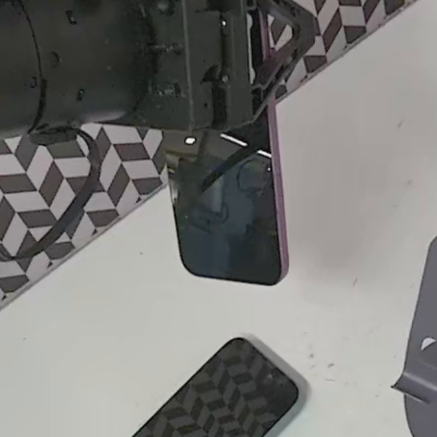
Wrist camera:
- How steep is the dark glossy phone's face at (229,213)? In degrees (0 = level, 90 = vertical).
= 59°
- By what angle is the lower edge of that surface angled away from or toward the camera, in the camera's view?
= 17° away
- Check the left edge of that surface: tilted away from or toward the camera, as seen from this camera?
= Away
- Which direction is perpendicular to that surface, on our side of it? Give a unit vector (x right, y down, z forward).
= (-0.38, 0.28, -0.88)
